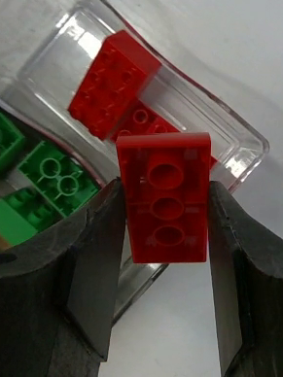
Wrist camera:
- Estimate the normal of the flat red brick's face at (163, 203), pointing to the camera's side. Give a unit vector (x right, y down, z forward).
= [-0.09, 0.62, -0.78]
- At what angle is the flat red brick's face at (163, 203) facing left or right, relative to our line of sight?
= 3° left
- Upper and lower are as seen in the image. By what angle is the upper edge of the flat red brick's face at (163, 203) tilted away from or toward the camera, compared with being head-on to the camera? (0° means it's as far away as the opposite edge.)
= 40° toward
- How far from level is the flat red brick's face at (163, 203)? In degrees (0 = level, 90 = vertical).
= 28°
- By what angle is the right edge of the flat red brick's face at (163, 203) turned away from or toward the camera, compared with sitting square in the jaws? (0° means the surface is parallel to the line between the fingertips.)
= 0°
